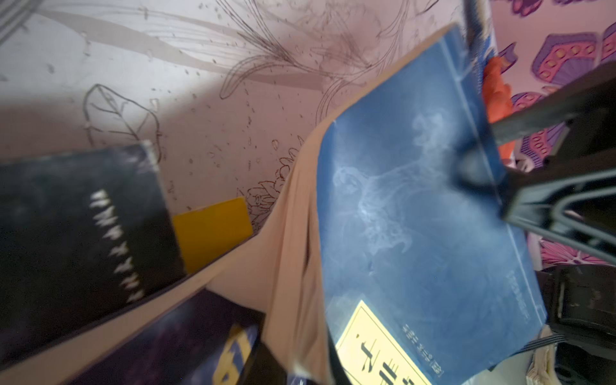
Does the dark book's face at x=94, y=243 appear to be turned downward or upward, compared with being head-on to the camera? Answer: Down
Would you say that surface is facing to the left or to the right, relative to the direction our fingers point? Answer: Right
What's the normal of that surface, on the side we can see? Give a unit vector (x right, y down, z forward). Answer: [0.65, 0.12, -0.75]
